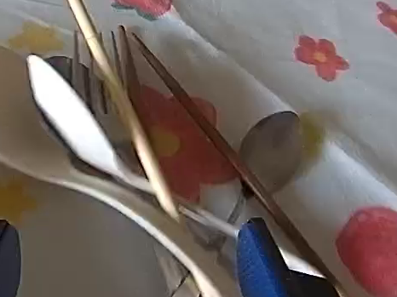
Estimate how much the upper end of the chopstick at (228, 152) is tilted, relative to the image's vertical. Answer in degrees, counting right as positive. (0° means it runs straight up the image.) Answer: -39
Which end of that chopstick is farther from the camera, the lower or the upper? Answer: upper
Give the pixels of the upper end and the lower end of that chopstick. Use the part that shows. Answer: (130, 34) and (323, 272)
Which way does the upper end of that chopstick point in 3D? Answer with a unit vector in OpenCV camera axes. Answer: x=-0.59, y=-0.74, z=0.33
